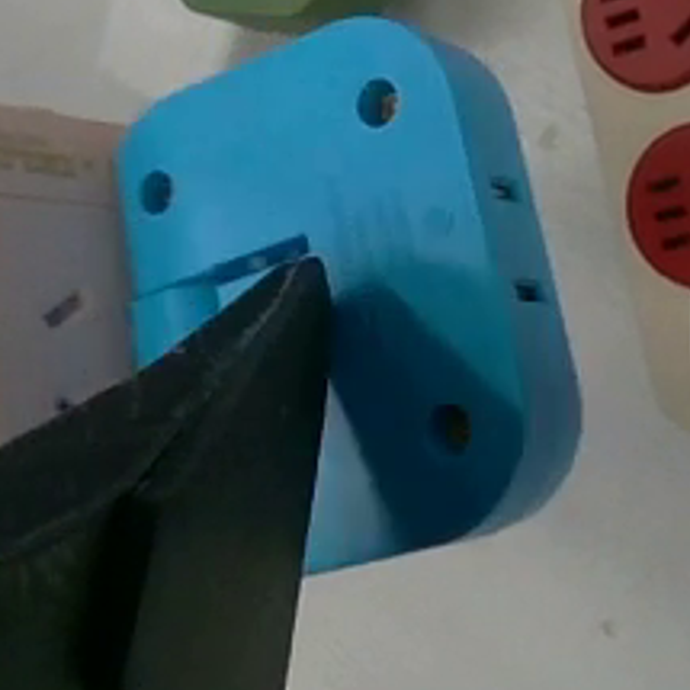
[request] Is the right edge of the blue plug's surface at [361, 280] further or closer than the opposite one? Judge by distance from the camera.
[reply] closer
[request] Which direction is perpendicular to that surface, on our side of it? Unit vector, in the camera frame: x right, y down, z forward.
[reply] [-0.57, 0.03, -0.82]
